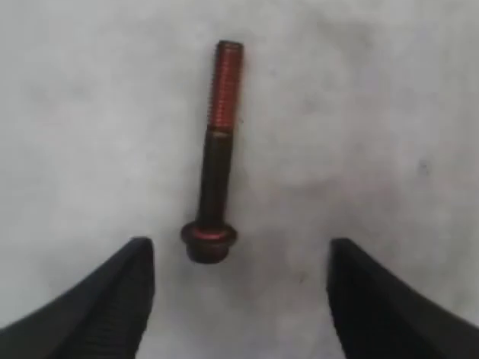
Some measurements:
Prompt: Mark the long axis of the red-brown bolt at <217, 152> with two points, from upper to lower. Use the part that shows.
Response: <231, 41> and <203, 263>

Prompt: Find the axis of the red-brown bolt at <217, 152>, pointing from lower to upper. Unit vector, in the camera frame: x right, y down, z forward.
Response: (0.13, -0.94, -0.30)

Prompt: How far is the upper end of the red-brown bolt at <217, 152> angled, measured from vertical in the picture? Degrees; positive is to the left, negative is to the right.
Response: -7

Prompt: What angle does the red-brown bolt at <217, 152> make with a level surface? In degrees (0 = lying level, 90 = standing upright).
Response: 3°

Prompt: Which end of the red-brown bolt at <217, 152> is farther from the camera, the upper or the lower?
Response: Lower

